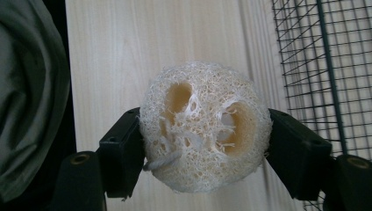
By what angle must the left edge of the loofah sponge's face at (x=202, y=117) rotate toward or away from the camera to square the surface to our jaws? turn it away from the camera by 2 degrees
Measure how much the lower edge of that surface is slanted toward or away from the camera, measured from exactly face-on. toward by 5 degrees
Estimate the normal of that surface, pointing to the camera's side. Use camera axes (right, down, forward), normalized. [0.04, -0.14, -0.99]
